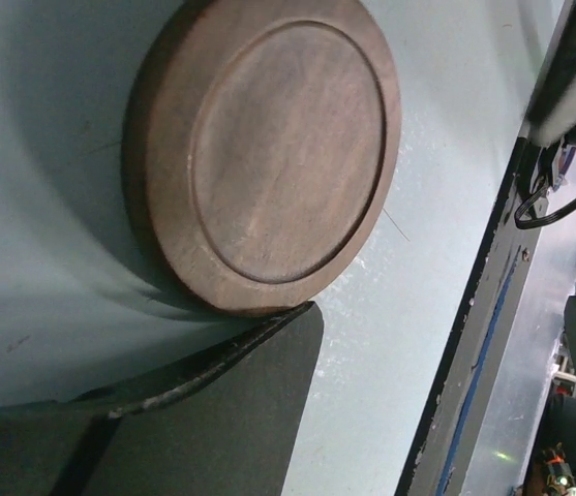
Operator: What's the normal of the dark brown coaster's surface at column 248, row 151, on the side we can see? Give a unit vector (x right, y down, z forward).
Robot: [0.67, 0.25, -0.70]
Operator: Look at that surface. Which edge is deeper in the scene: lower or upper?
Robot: Lower.
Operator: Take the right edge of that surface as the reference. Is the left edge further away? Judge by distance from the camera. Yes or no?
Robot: No.
